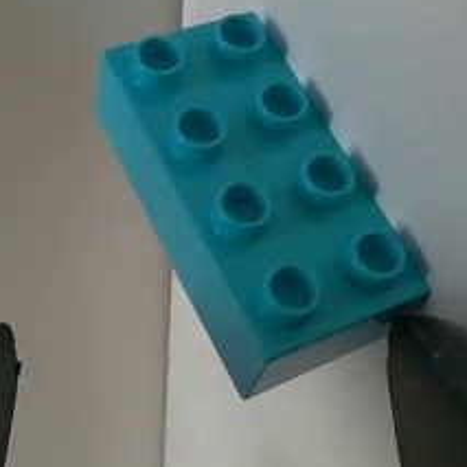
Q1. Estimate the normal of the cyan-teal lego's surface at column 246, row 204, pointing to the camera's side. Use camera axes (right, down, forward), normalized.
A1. [0.16, -0.47, -0.87]

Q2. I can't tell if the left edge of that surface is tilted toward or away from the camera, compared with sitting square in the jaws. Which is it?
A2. Toward the camera

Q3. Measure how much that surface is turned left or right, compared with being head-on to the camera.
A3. 12° right

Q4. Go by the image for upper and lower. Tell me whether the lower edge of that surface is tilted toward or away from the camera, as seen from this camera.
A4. Toward the camera

